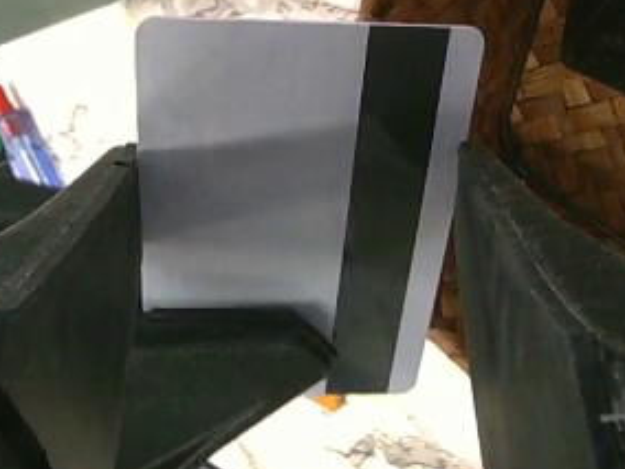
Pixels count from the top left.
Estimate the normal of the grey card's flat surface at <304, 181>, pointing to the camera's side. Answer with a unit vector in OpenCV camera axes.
x=0.08, y=0.57, z=-0.82
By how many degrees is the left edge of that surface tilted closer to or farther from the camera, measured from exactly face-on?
5 degrees closer to the camera
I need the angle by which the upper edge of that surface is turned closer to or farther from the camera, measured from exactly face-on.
31 degrees closer to the camera
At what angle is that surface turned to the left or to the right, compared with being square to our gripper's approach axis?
7 degrees to the right
